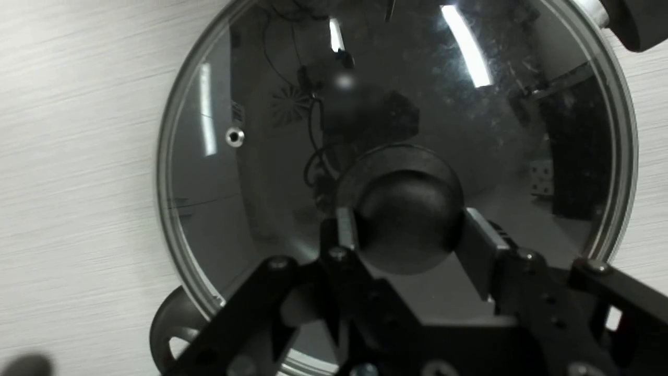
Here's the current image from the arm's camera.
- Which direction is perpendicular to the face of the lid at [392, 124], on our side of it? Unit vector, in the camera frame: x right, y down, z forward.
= [-0.04, 0.25, -0.97]
